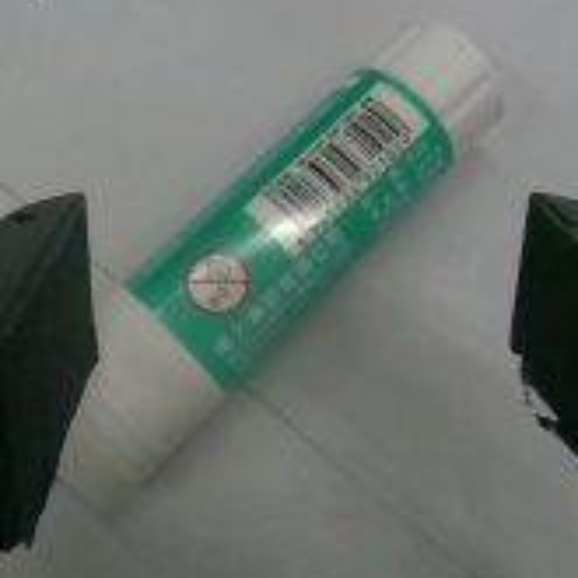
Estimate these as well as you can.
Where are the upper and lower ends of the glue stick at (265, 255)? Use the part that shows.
(466, 38) and (61, 475)
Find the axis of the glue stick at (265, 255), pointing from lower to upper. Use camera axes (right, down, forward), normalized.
[0.67, -0.73, 0.15]
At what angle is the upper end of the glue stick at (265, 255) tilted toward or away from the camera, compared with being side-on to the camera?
11° away
